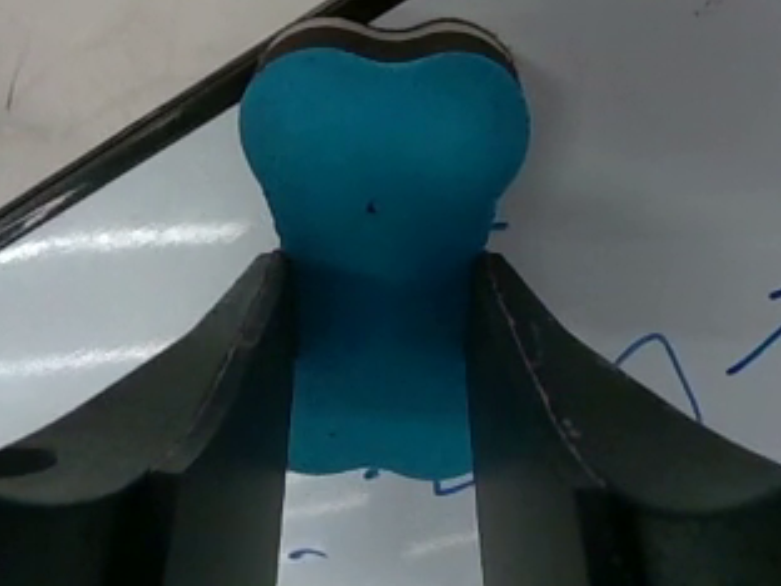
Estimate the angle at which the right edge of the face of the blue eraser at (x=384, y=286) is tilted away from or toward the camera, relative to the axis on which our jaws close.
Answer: 0°
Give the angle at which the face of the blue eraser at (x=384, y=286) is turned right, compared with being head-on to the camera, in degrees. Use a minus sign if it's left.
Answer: 0
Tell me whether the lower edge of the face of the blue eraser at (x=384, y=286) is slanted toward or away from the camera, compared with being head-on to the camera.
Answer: away
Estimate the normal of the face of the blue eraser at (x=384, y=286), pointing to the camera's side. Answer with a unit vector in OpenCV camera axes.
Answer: (0.00, 0.55, -0.84)
